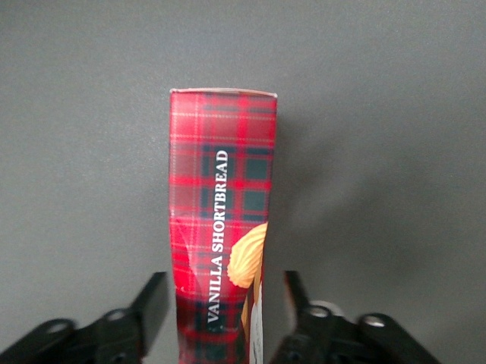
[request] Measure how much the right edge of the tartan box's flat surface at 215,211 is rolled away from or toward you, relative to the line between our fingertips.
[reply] 1 deg away
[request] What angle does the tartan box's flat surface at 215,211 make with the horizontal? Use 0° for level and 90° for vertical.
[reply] 3 deg
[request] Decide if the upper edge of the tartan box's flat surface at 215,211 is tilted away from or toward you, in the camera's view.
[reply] toward
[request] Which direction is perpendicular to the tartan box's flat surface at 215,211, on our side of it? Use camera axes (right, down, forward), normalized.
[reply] [0.01, 0.14, -0.99]
